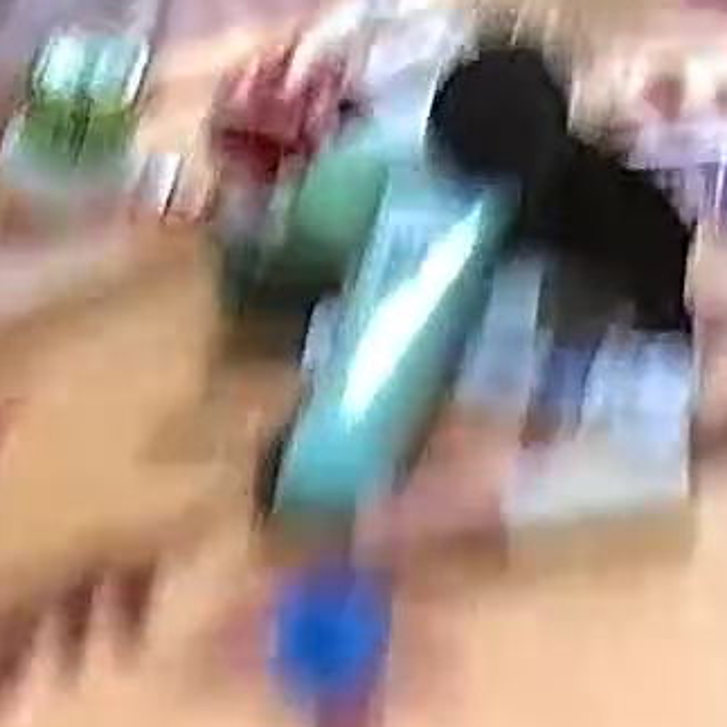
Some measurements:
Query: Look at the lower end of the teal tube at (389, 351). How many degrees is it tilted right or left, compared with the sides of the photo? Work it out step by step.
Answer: Ends: lower (316, 531); upper (465, 173)
Result: Left by 23°.
